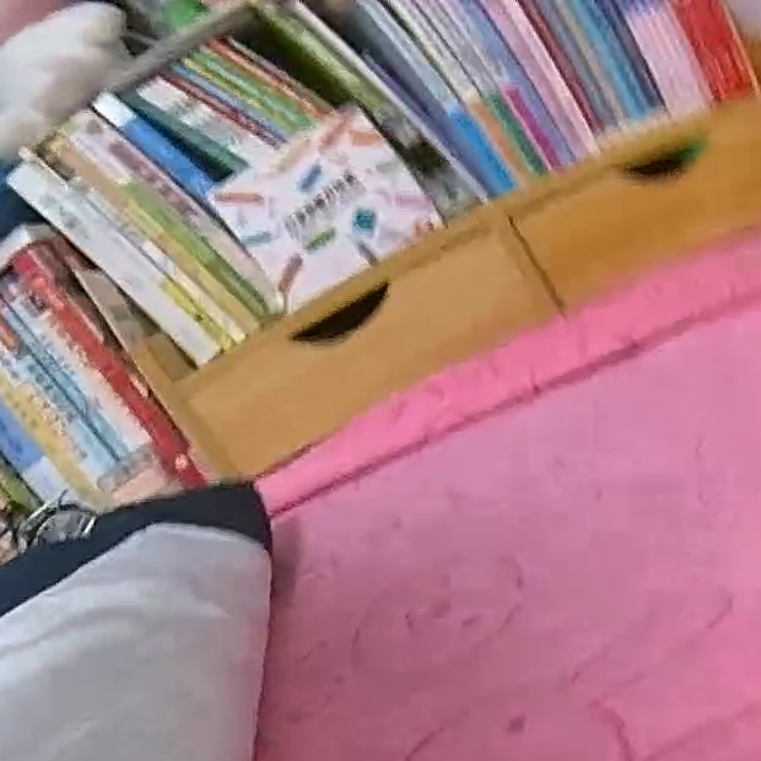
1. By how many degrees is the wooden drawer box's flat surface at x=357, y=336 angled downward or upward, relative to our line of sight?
0°.
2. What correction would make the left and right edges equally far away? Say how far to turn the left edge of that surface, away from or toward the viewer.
Turn it toward the viewer by 5°.
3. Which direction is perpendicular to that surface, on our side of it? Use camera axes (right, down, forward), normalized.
[-0.06, 0.04, -1.00]
